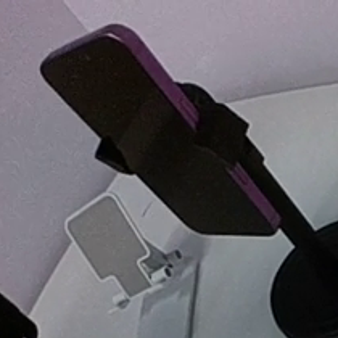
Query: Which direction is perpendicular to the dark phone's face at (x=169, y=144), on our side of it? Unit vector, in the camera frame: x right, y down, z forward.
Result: x=-0.48, y=0.76, z=-0.44
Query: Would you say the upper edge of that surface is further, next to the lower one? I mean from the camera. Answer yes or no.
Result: No
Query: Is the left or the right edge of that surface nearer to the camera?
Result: Right
